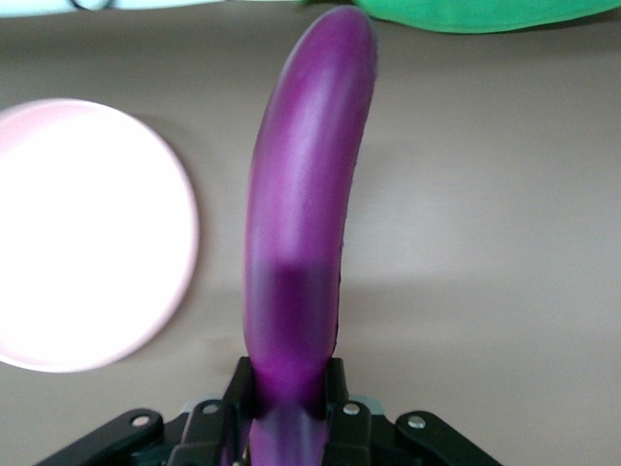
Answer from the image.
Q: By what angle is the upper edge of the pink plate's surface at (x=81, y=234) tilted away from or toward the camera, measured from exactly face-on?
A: Away from the camera by 5°
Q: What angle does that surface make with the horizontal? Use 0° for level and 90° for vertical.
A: 1°
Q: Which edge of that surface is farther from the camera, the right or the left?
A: The left edge
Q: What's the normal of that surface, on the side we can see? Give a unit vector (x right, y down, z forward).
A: (-0.08, -0.08, -0.99)
